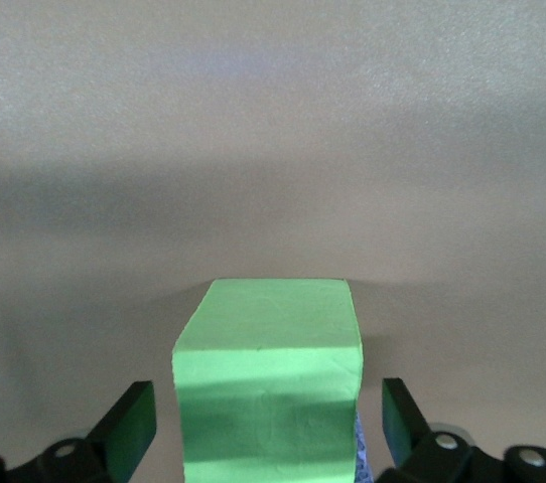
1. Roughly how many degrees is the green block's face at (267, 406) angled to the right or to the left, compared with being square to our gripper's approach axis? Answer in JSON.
{"direction": "left", "degrees": 1}
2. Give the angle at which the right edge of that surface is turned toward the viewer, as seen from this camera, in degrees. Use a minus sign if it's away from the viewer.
5
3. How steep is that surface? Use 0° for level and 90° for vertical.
2 degrees
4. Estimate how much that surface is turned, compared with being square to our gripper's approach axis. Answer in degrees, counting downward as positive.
7
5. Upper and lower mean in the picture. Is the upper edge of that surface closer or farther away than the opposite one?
closer
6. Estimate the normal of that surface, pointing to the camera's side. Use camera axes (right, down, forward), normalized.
x=-0.07, y=0.24, z=-0.97
